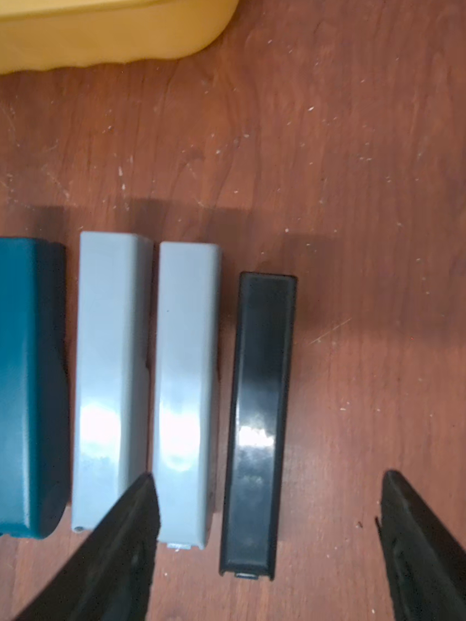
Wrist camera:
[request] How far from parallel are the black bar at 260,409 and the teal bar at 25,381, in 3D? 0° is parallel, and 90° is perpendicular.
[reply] 6 degrees.
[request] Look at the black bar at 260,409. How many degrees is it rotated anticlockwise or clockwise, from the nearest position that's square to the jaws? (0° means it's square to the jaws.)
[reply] 4 degrees clockwise.
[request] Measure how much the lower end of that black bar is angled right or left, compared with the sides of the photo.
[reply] 4 degrees left.
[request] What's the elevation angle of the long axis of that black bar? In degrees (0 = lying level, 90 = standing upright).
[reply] 3 degrees.
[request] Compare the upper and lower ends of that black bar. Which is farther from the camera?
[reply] Lower.
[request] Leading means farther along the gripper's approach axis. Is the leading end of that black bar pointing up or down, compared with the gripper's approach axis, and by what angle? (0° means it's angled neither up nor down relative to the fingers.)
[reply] 66 degrees up.
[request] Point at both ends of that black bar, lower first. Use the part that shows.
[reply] 249,578 and 268,273
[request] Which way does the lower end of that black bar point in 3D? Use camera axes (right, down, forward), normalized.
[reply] [-0.06, 0.99, 0.12]
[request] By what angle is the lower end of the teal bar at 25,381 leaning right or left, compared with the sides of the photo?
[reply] 1 degree right.
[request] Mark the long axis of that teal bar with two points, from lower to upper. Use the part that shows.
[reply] 29,542 and 21,237
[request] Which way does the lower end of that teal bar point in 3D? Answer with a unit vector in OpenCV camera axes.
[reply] [0.03, 1.00, 0.06]
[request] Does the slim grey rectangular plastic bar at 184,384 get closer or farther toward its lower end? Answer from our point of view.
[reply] Farther.
